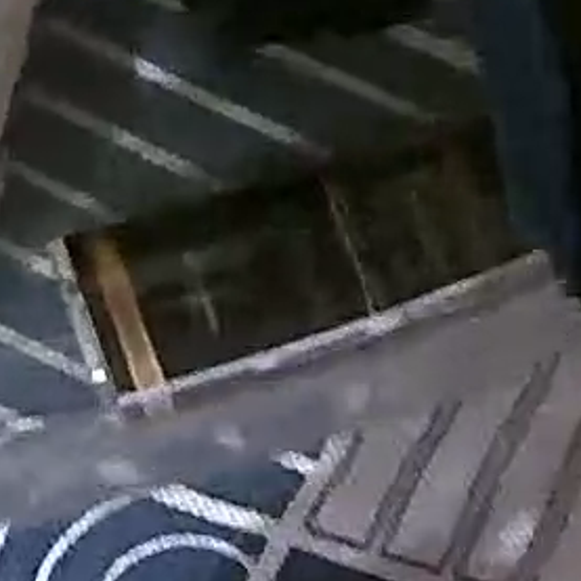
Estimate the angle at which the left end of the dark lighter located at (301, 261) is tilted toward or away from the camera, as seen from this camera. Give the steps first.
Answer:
Ends: left (89, 327); right (508, 180)
Axis, right to left (right, down, forward): x=-0.92, y=0.35, z=-0.18
Result: 12 degrees toward
